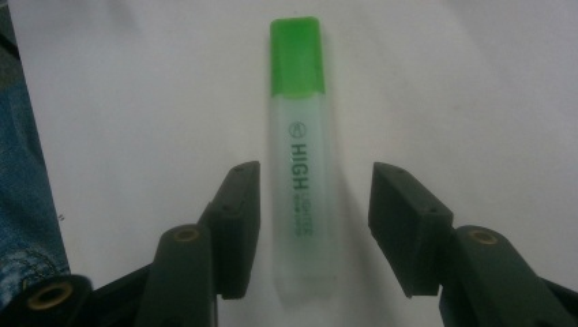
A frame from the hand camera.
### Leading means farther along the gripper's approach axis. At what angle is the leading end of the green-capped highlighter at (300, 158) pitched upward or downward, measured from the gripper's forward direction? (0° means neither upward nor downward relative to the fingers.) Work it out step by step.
Ends: upper (293, 18); lower (308, 297)
Axis, lower to upper (right, down, forward): x=-0.05, y=-1.00, z=0.06
Fingers: x=-0.01, y=-0.31, z=0.95
Result: up by 69 degrees

